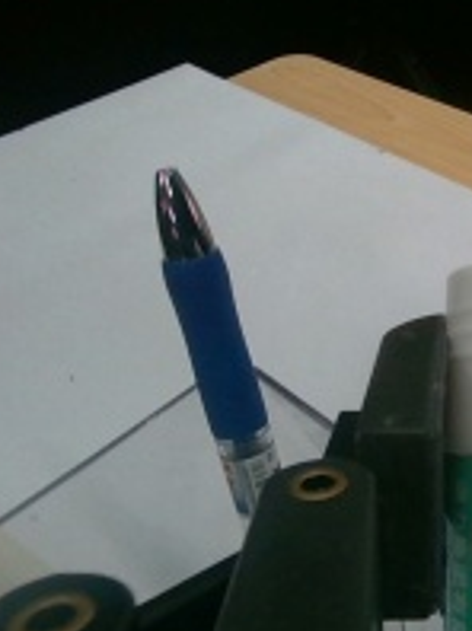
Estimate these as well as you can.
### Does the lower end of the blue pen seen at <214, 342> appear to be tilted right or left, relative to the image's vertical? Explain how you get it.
Ends: lower <264, 508>; upper <162, 170>
Result: right

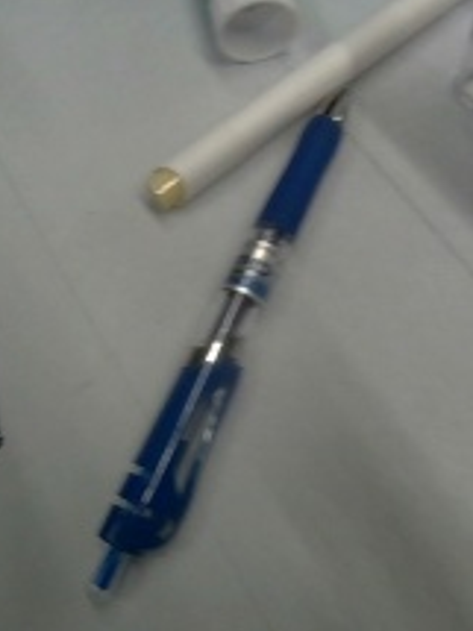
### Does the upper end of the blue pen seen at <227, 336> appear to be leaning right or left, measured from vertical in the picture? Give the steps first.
Ends: upper <336, 93>; lower <110, 595>
Result: right

